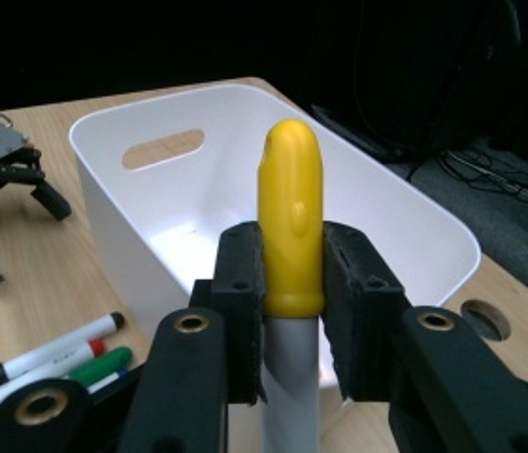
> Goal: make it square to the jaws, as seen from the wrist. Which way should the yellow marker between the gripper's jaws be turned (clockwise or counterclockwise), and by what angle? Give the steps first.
Ends: upper [291, 119]; lower [293, 316]
Axis, lower to upper (right, down, forward): (0.01, -0.98, 0.22)
Fingers: (-0.02, -0.31, 0.95)
Result: 0°.
